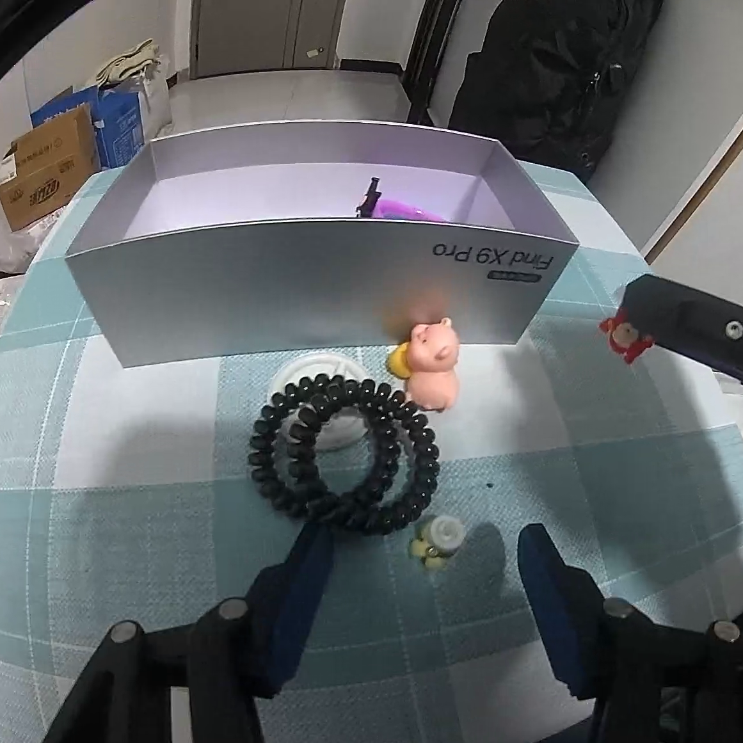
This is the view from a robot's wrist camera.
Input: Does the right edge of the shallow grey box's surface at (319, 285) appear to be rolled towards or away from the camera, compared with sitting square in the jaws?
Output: away from the camera
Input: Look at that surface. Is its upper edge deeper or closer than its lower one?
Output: closer
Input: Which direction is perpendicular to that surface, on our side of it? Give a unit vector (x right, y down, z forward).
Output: [0.13, 0.81, -0.56]
